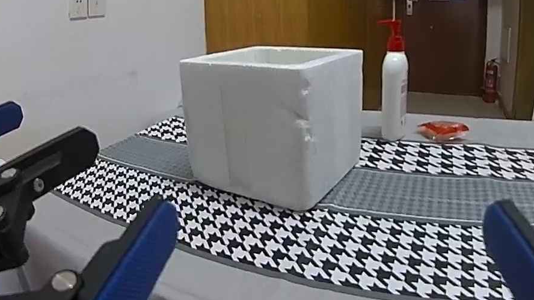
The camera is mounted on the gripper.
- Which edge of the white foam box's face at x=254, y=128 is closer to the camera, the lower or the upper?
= Upper.
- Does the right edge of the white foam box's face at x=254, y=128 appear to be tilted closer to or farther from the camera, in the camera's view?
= Closer.
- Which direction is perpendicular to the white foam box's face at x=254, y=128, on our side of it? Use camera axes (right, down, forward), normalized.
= (-0.54, 0.34, -0.77)
